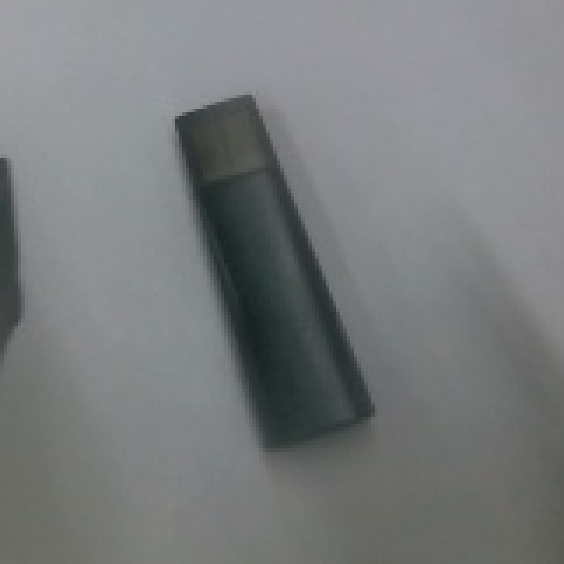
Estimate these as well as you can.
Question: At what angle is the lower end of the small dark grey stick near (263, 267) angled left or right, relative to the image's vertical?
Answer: 20 deg right

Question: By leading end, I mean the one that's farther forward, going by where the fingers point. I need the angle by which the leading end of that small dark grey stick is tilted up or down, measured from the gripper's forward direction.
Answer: 45 deg up

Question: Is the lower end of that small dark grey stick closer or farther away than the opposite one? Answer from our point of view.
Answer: closer

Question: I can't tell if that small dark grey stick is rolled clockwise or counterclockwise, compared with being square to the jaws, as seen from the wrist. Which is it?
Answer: counterclockwise

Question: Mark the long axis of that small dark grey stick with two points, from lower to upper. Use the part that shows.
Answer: (326, 436) and (204, 108)

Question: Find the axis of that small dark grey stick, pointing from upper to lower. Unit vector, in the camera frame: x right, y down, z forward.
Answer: x=0.35, y=0.90, z=-0.25

